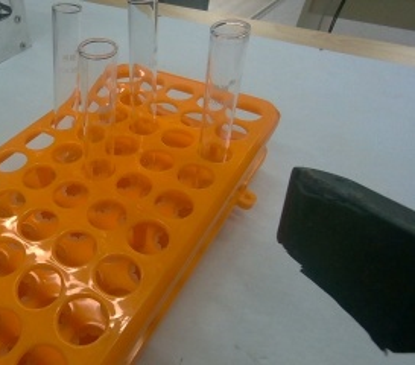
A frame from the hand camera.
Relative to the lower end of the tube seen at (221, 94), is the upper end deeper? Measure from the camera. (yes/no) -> No
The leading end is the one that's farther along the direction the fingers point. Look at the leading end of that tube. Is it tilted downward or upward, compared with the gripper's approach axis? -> Down
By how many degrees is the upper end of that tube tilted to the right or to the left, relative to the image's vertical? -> Right by 8°
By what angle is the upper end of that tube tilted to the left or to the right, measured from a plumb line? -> Left by 4°
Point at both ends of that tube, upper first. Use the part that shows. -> (231, 20) and (212, 161)
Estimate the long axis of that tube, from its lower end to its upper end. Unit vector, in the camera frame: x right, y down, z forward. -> [0.08, -0.65, -0.75]
